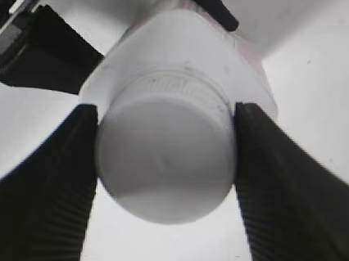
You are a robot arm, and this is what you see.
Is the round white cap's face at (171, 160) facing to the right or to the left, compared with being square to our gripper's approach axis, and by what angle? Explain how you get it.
Normal (right, down, forward): x=-0.10, y=0.40, z=-0.91
Fingers: x=-0.03, y=-0.59, z=0.81
Result: 8 deg left
